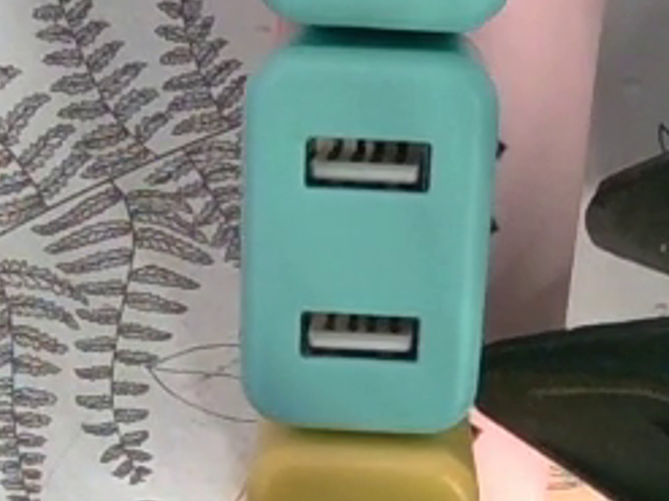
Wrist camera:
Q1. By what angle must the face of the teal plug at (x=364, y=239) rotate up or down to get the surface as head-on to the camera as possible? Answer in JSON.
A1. {"turn": "up", "degrees": 13}

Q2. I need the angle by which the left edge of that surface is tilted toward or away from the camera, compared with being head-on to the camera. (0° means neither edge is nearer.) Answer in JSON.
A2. {"direction": "away", "degrees": 4}

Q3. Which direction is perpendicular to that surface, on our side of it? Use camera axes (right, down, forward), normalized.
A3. x=-0.08, y=0.23, z=-0.97

